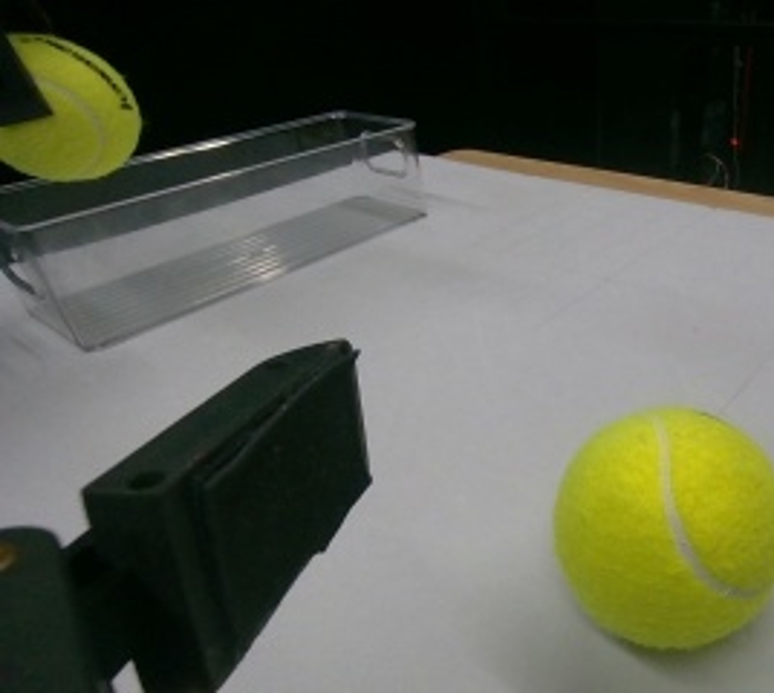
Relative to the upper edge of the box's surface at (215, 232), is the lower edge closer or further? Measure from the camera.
further

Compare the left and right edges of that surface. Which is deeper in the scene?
right

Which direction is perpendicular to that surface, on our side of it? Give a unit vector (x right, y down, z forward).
x=0.62, y=0.31, z=-0.72

